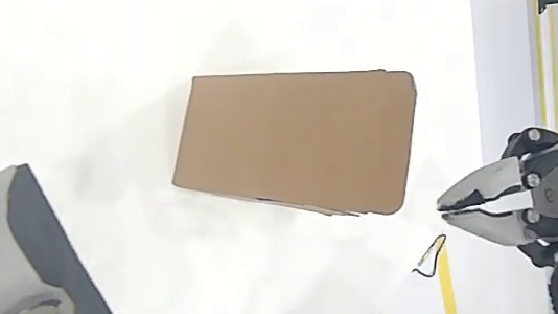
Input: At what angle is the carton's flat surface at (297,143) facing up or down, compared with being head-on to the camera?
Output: 14° up
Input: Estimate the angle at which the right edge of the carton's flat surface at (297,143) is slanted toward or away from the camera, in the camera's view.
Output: 37° toward
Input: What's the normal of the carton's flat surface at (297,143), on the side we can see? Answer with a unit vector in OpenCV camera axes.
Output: (-0.63, -0.17, -0.76)
